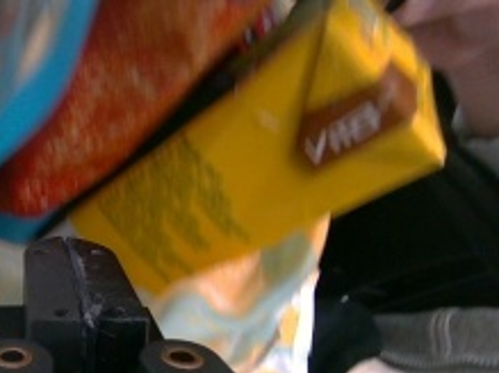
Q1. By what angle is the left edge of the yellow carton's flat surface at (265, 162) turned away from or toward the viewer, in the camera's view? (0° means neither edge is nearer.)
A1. away by 8 degrees

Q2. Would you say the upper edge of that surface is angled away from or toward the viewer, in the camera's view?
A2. toward

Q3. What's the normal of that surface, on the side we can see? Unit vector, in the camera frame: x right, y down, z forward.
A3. x=-0.15, y=0.40, z=-0.91

